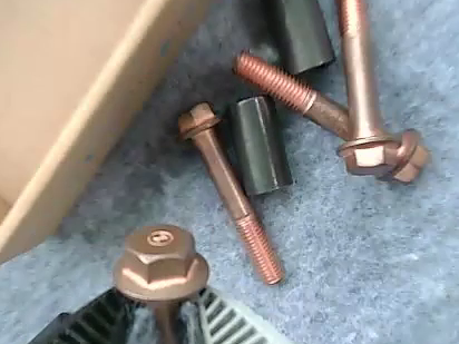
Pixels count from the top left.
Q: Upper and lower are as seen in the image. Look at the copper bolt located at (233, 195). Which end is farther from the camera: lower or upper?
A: Lower
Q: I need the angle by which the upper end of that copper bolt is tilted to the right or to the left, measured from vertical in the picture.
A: 27 deg left
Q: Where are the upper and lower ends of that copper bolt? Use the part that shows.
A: (189, 109) and (277, 283)
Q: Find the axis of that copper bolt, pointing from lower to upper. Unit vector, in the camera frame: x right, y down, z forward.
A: x=-0.45, y=-0.88, z=-0.15
